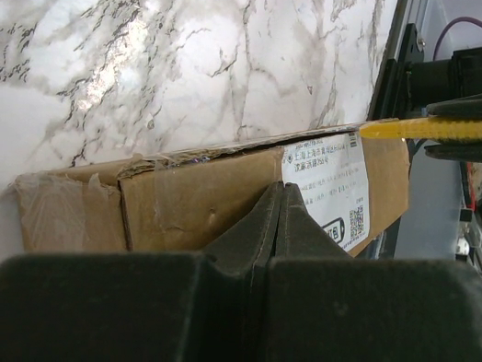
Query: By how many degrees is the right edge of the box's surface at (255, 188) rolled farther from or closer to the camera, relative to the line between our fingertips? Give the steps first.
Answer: Normal (right, down, forward): [0.70, 0.03, -0.71]
Line between the fingertips: [0.99, 0.00, -0.16]
Result: 53° farther from the camera
